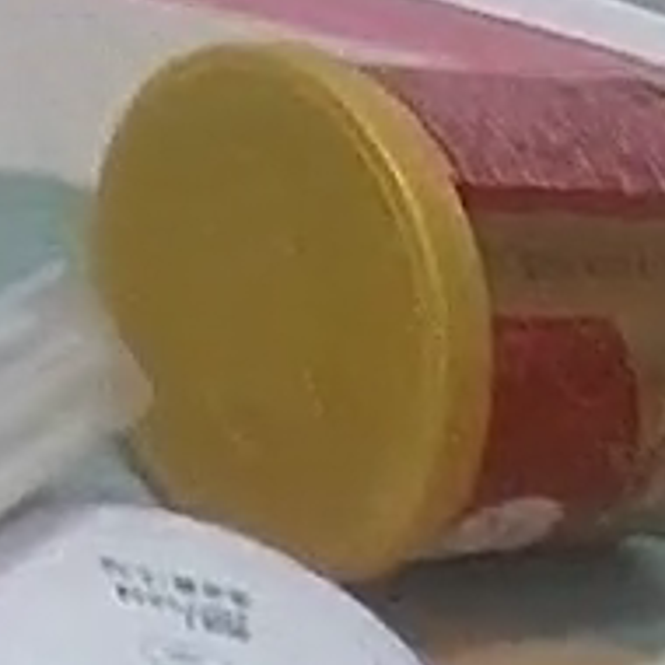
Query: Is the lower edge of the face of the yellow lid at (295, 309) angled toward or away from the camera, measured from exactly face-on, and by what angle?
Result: 5° away.
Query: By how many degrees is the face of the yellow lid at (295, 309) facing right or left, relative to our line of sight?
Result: 47° left.
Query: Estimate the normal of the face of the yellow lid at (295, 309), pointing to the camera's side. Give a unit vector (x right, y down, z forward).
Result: [-0.72, 0.06, -0.69]
